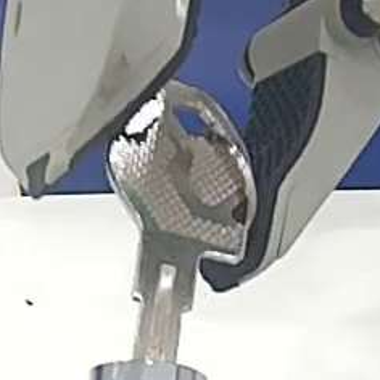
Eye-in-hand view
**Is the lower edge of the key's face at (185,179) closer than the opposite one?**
yes

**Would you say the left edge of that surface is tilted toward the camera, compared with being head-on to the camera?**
yes

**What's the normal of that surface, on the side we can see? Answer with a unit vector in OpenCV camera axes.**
[0.34, -0.20, -0.92]

